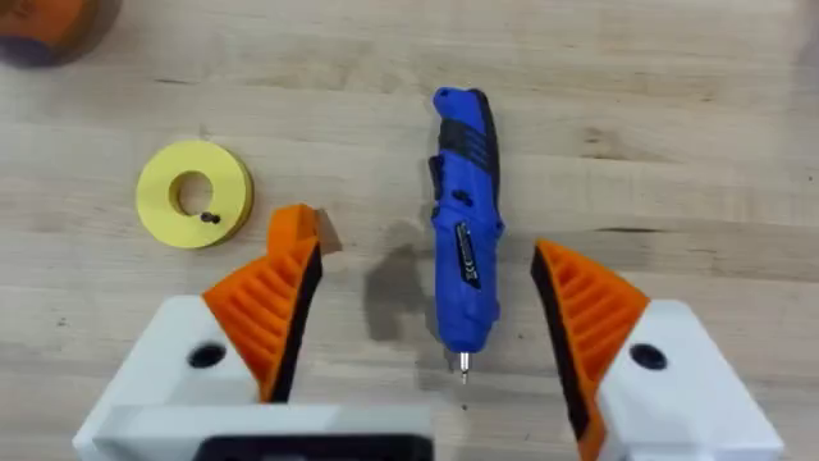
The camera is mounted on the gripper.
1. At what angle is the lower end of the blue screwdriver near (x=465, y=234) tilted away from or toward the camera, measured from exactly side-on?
Toward by 7°.
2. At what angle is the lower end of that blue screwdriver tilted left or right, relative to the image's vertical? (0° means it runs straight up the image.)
0°.
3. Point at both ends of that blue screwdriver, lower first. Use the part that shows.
(x=465, y=383) and (x=465, y=86)
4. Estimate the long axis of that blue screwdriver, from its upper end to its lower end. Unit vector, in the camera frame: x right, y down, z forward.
[-0.02, 0.99, -0.12]
